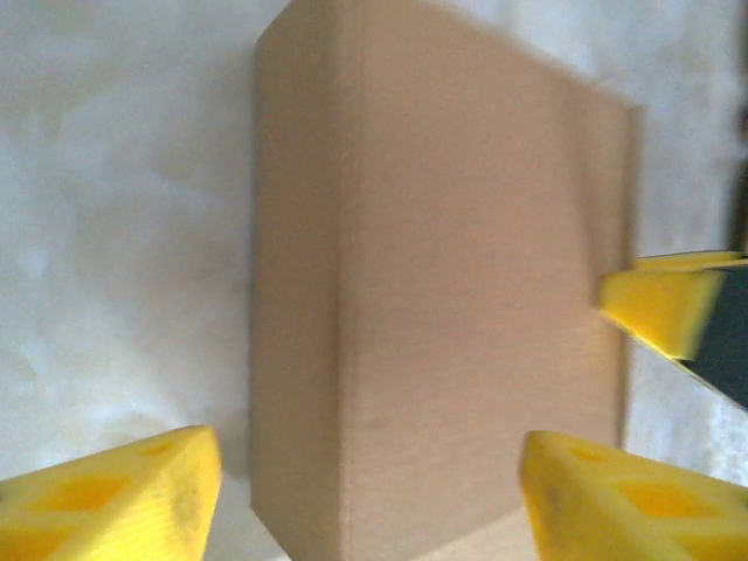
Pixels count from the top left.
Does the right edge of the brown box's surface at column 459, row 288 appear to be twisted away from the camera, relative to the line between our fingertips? Yes.
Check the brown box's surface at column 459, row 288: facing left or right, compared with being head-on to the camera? Right.
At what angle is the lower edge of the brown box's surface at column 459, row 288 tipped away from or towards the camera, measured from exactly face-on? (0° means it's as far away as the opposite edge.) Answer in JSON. {"direction": "away", "degrees": 3}
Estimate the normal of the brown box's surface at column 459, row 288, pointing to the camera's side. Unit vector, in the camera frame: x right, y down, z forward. (0.61, 0.02, -0.79)
